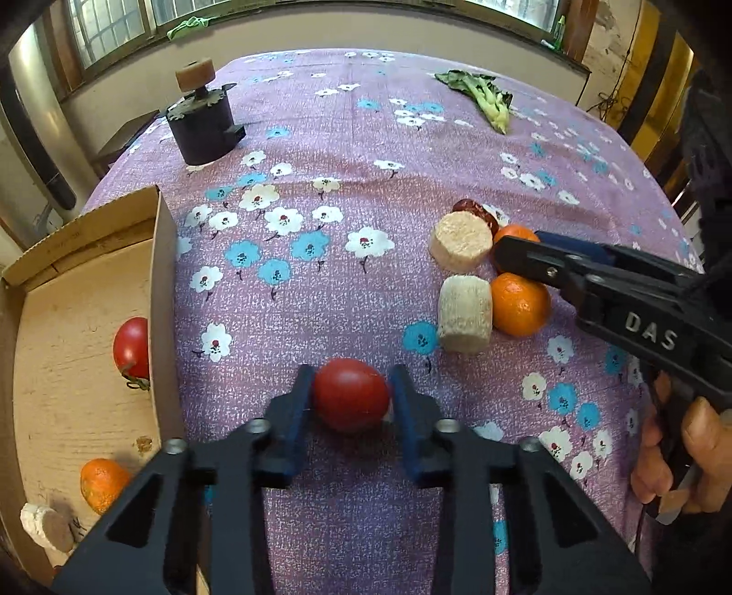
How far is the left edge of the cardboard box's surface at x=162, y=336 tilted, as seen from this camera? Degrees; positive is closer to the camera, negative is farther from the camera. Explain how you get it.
Normal (right, down, forward): x=0.91, y=-0.18, z=0.37
Result: 69

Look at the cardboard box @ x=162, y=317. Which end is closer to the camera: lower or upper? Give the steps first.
Ends: lower x=174, y=439; upper x=174, y=195
Axis, upper to lower (right, down, forward): x=0.34, y=0.83, z=-0.43
Result: lower

